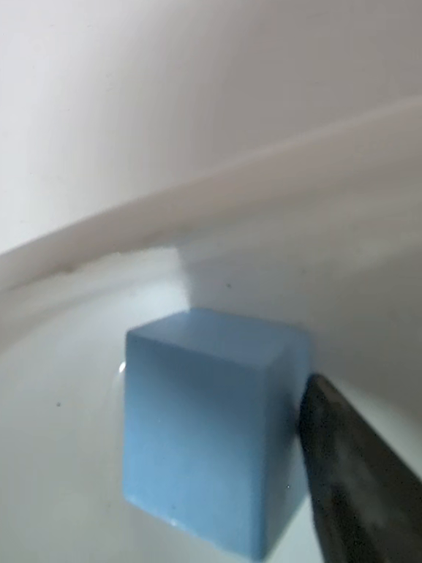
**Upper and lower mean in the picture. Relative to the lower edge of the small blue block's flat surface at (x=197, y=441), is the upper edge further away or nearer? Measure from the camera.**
nearer

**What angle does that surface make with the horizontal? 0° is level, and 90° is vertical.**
3 deg

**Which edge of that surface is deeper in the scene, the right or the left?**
left

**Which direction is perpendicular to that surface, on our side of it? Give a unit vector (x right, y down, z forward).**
x=-0.40, y=0.10, z=-0.91

